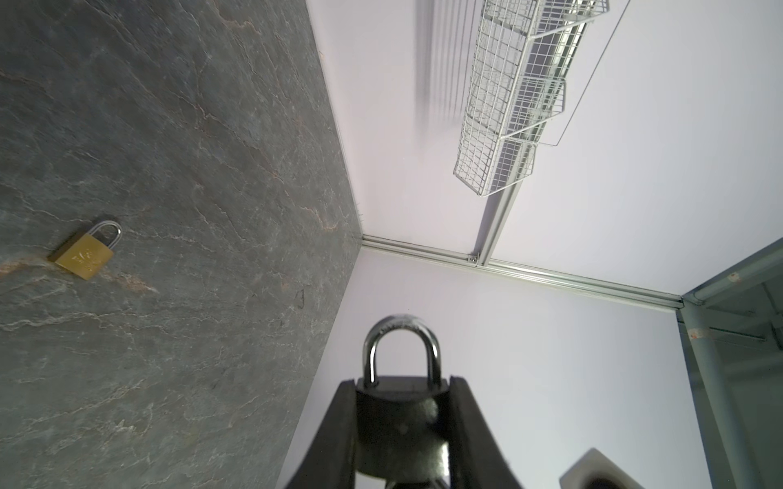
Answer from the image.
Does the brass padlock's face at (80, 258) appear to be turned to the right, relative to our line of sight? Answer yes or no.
Yes

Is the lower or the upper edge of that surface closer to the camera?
Upper

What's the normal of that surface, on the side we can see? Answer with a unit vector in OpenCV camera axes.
[0.95, 0.16, -0.25]

